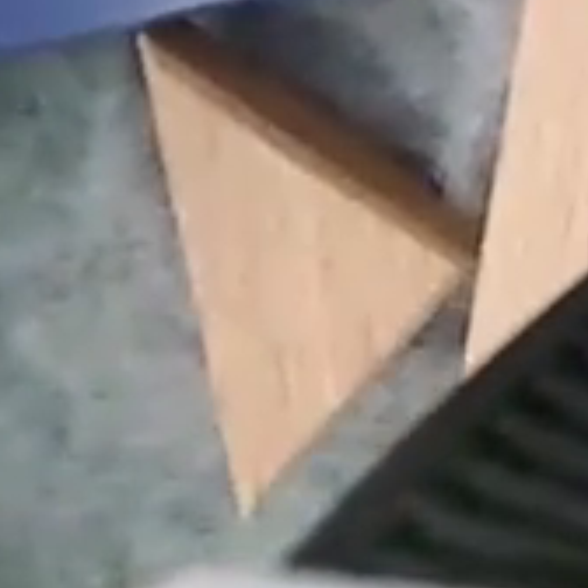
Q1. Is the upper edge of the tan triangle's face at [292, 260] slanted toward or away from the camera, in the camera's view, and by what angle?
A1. Toward the camera by 32 deg

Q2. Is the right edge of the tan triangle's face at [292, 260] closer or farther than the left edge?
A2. Closer

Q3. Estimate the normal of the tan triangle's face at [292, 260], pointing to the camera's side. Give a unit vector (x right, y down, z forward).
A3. (-0.39, 0.50, -0.78)

